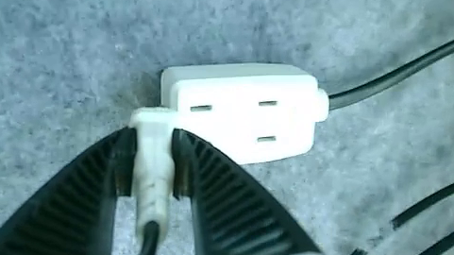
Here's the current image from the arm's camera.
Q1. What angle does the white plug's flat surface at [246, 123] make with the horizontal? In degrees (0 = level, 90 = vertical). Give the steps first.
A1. Normal (right, down, forward): (0.30, 0.37, -0.88)
Up: (0.28, 0.36, -0.89)
Result: 1 degree.

